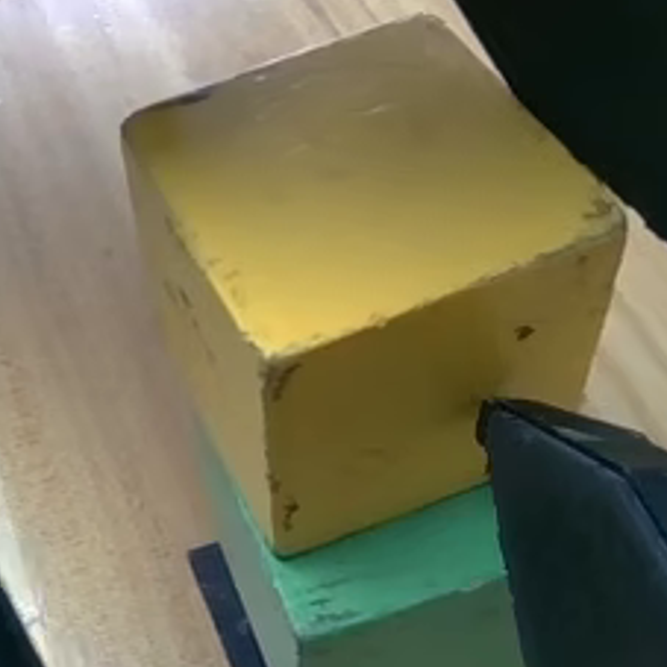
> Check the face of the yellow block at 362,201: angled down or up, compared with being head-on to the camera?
up
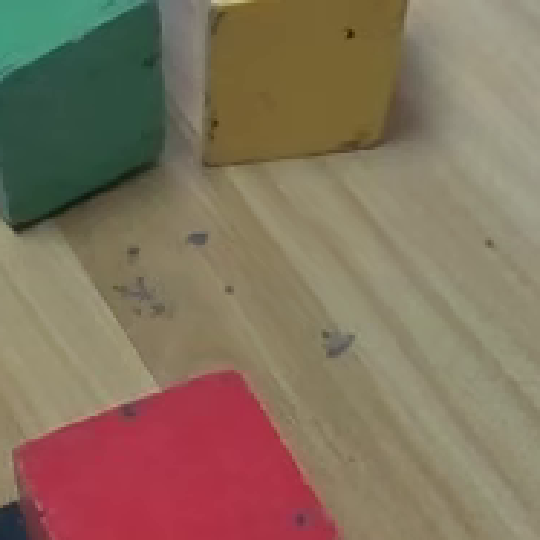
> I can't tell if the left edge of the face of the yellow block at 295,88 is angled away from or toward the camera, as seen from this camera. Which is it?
toward
